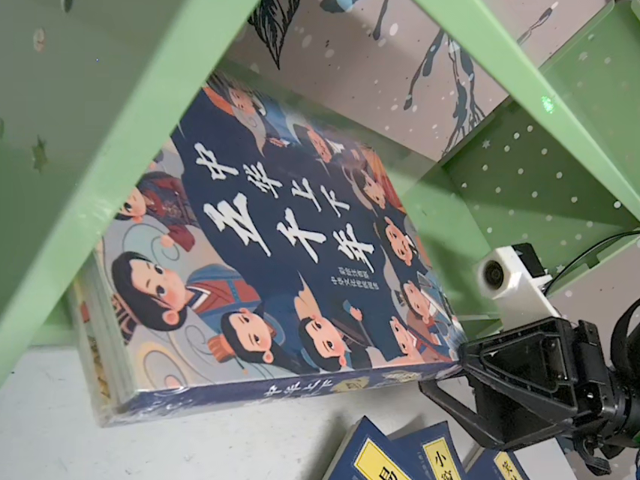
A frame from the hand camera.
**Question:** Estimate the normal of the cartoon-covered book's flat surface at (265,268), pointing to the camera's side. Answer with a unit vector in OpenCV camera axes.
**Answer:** x=0.65, y=-0.59, z=-0.49

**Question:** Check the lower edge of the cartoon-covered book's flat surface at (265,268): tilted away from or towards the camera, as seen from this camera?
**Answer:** towards

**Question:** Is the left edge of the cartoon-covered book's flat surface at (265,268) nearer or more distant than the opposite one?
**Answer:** nearer

